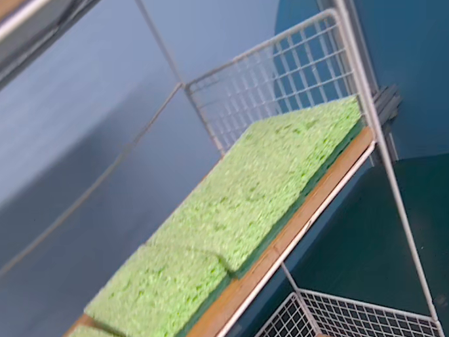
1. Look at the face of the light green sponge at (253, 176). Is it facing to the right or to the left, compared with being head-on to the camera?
to the left
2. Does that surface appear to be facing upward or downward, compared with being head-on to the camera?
upward
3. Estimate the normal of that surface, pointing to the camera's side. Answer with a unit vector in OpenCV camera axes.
(-0.54, -0.79, -0.30)
